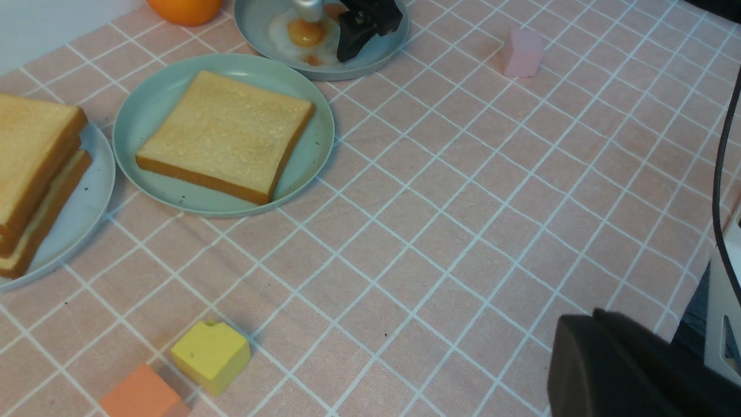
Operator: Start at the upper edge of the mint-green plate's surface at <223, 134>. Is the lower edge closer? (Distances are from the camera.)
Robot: Yes.
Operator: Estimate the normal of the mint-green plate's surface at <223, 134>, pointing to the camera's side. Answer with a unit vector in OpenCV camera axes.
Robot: x=0.10, y=-0.56, z=-0.82
